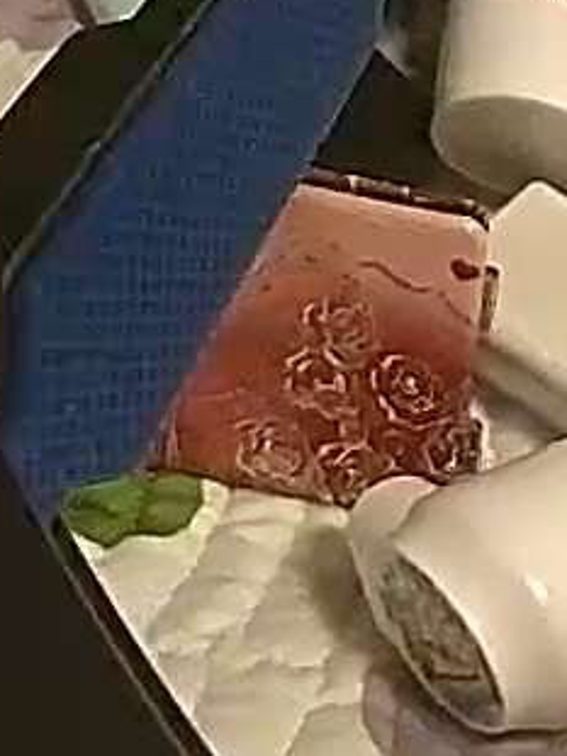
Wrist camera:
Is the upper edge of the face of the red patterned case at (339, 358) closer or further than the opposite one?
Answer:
Closer.
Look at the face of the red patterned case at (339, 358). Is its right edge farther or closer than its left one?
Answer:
Closer.
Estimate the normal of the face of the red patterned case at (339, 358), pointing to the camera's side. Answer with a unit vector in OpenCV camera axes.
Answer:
(-0.19, 0.55, -0.81)
